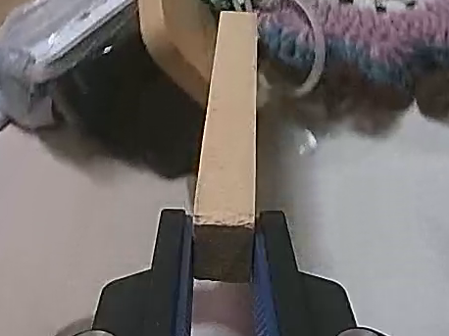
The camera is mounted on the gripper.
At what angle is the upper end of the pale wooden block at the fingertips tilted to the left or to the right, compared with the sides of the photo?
To the right by 4 degrees
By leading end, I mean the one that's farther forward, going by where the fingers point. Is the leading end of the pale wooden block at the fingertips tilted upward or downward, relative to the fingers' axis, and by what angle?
Upward by 20 degrees
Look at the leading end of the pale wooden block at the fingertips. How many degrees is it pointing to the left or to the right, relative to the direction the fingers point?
To the right by 4 degrees
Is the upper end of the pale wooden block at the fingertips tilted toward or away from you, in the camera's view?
Away from me
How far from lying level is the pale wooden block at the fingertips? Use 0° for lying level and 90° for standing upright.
9 degrees
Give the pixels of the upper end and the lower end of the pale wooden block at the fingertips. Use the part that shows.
column 239, row 12 and column 219, row 280
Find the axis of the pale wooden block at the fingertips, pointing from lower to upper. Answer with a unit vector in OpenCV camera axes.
(0.05, -0.68, 0.73)
